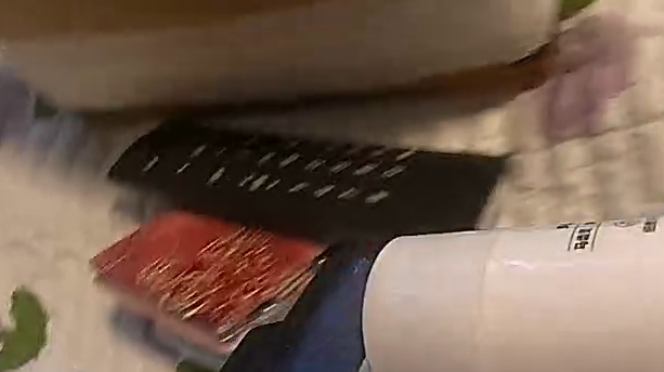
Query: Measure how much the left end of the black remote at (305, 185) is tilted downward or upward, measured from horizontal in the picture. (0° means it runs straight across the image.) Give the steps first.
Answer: Ends: left (111, 152); right (503, 210)
Result: upward by 8 degrees
